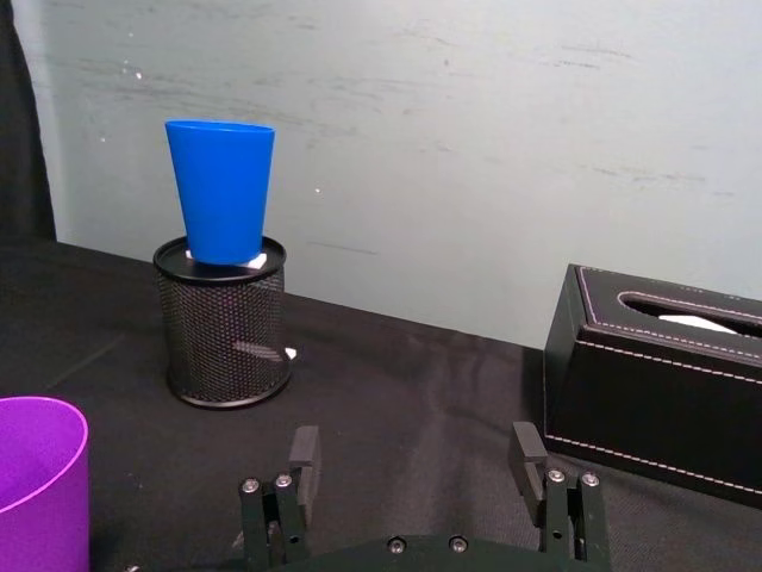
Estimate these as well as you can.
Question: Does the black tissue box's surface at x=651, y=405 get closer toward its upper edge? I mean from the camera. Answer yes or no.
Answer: Yes

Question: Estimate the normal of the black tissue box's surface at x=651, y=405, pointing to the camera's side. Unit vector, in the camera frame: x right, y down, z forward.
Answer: (-0.29, 0.35, -0.89)

